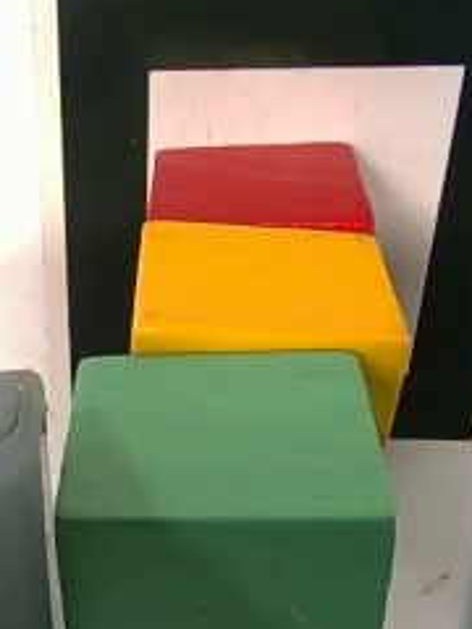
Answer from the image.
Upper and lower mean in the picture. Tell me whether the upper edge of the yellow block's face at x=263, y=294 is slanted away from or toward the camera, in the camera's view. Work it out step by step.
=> Normal (right, down, forward): [0.07, -0.86, -0.50]
Result: away from the camera
